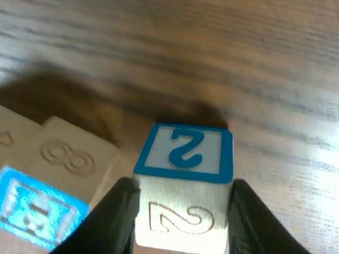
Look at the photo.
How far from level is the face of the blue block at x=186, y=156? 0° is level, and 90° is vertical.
89°
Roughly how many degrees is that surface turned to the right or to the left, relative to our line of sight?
2° to the right
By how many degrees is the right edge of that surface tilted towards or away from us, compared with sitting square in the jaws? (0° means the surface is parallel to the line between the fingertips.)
1° away from us
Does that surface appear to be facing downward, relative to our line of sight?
no
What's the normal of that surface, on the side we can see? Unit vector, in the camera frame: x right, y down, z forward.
x=0.00, y=-0.83, z=-0.56
